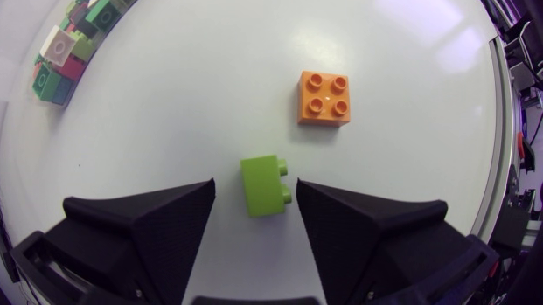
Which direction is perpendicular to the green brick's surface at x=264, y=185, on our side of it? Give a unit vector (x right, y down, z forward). x=0.04, y=-0.03, z=-1.00
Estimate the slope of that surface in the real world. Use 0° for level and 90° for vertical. 1 deg
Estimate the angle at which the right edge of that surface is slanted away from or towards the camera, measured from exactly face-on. 0 deg
